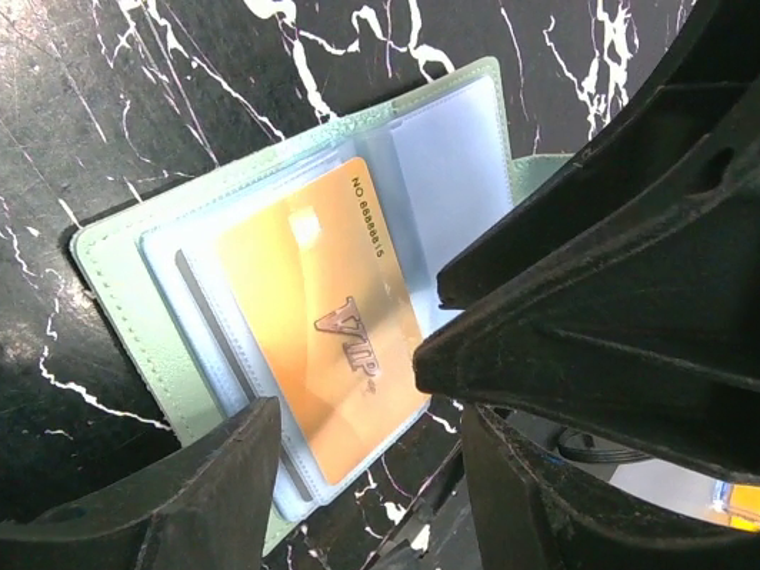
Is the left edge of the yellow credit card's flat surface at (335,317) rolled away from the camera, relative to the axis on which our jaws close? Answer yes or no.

No.

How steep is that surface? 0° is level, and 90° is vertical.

3 degrees.

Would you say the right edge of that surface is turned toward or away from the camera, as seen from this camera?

Away.

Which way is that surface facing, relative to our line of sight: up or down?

Down.

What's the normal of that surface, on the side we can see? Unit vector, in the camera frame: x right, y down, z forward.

x=0.67, y=0.08, z=-0.73

